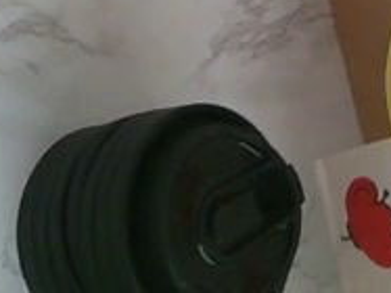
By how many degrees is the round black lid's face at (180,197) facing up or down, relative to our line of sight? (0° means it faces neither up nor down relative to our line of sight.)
6 deg up

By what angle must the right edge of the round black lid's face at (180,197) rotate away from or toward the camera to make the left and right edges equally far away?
turn it 33 deg toward the camera

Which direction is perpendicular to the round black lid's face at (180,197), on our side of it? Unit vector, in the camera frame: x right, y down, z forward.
(0.55, -0.14, -0.82)

